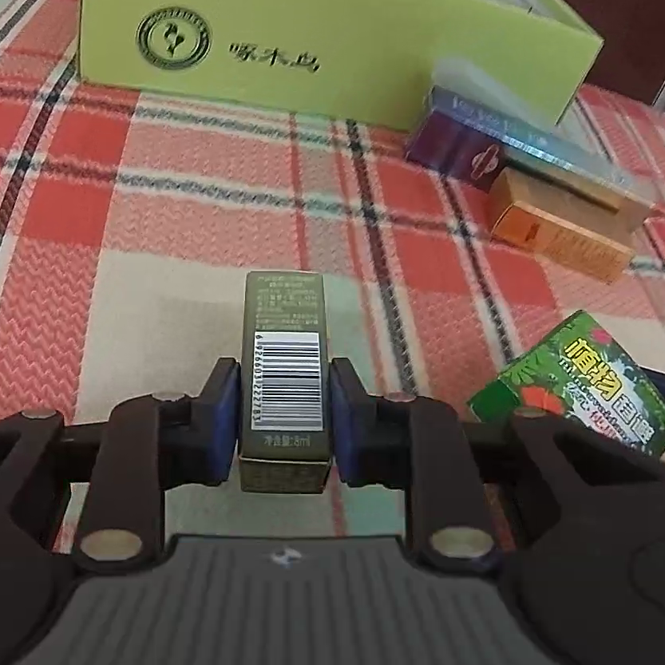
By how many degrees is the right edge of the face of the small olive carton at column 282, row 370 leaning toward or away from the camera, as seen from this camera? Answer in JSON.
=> {"direction": "away", "degrees": 1}
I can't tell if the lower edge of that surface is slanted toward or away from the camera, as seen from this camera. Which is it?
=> Toward
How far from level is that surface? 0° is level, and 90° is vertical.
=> 13°
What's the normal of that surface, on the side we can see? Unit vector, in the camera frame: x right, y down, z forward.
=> x=0.08, y=-0.61, z=-0.79
